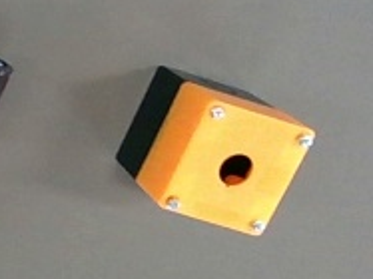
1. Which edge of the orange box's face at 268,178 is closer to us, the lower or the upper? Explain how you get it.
Normal (right, down, forward): x=0.45, y=0.40, z=-0.80
Result: the upper edge
